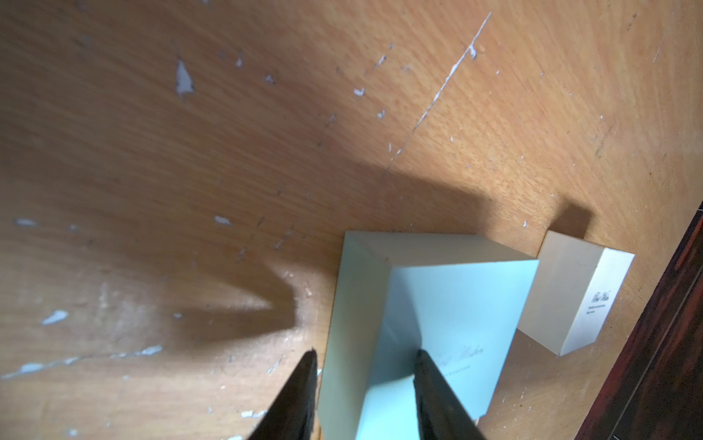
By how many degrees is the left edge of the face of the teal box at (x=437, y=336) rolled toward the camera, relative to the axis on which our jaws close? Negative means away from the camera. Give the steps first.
Normal (right, down, forward): (0.43, 0.27, -0.86)
Line between the fingertips: (1.00, 0.00, -0.02)
Result: 27
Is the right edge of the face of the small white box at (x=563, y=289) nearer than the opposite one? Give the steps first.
Normal (right, down, forward): (-0.83, -0.07, -0.56)
Result: Yes.
